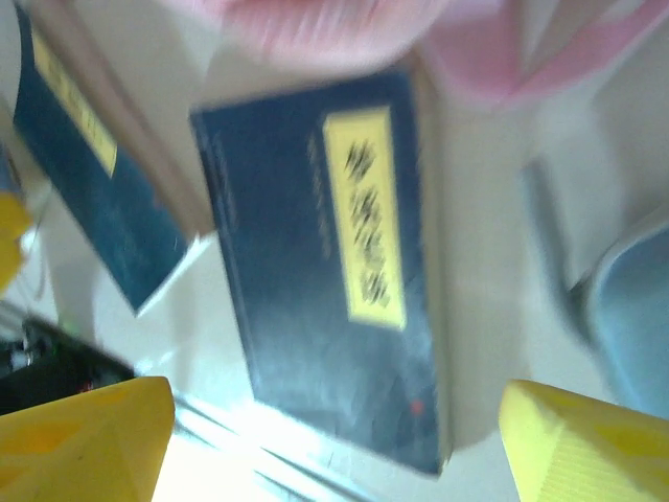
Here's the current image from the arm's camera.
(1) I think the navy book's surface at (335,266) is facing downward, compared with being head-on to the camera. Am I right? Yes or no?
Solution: Yes
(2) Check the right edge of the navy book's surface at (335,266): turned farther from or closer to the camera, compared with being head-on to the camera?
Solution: Closer
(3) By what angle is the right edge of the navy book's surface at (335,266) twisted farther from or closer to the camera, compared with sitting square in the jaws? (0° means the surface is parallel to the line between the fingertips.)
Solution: 34 degrees closer
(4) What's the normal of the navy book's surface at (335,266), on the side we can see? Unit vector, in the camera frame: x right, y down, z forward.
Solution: x=-0.57, y=0.33, z=-0.76
